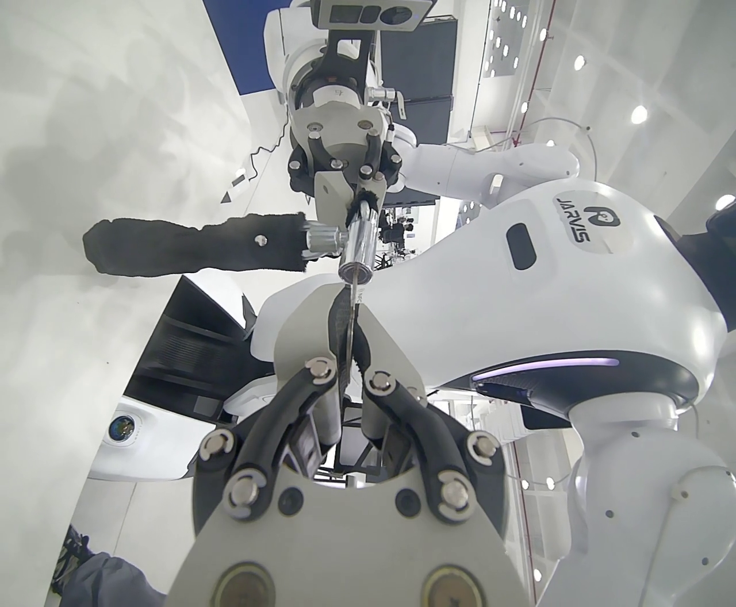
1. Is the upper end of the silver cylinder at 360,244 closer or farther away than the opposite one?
Farther away.
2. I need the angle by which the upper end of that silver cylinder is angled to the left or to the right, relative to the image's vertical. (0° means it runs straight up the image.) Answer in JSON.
{"direction": "right", "degrees": 10}
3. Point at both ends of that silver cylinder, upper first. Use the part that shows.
368,202 and 353,284
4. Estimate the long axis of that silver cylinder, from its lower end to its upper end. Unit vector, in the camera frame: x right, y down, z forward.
(0.12, -0.84, 0.53)
